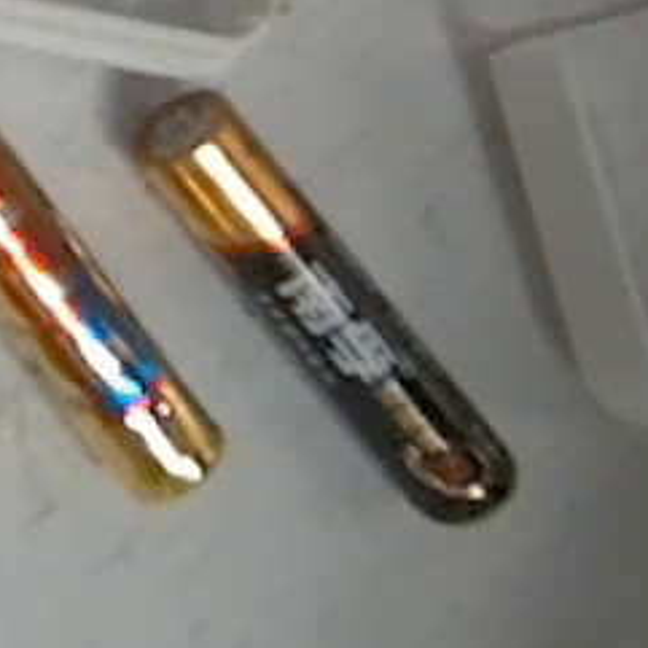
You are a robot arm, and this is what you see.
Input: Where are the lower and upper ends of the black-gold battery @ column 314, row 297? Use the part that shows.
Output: column 491, row 511 and column 158, row 107
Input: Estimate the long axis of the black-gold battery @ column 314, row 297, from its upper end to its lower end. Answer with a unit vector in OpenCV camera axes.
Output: x=0.53, y=0.68, z=0.50
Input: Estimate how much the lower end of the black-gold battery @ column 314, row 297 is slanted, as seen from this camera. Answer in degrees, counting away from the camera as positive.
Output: 29
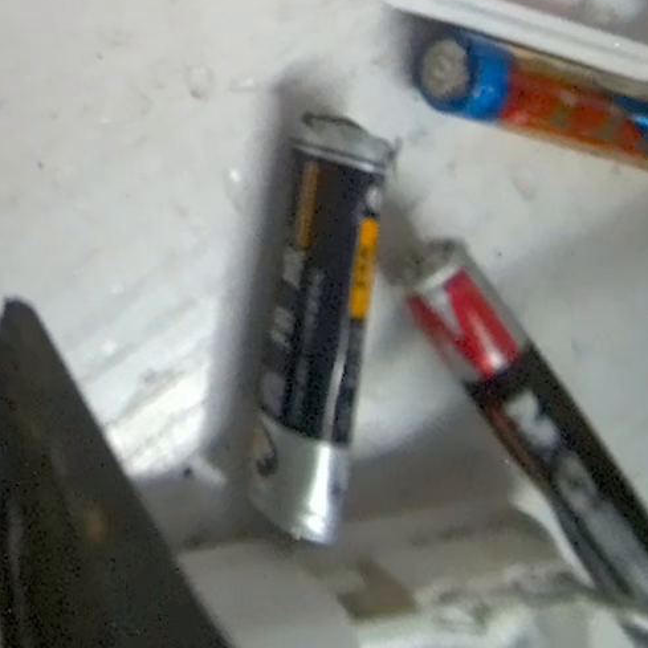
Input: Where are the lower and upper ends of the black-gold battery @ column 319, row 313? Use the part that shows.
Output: column 290, row 534 and column 344, row 119
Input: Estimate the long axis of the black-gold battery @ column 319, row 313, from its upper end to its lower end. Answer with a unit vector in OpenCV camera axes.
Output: x=-0.23, y=0.96, z=0.17
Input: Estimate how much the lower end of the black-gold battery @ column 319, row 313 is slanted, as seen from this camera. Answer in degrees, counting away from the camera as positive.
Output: 10
